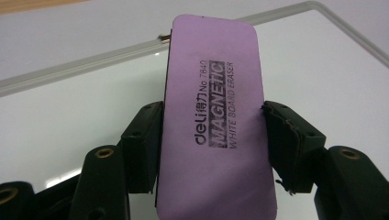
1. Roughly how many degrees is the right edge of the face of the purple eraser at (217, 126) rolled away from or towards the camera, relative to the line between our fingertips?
7° away from the camera
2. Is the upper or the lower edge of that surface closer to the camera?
The lower edge
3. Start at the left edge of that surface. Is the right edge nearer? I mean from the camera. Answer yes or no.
No
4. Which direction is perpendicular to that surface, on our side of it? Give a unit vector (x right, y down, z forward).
(0.12, -0.37, -0.92)
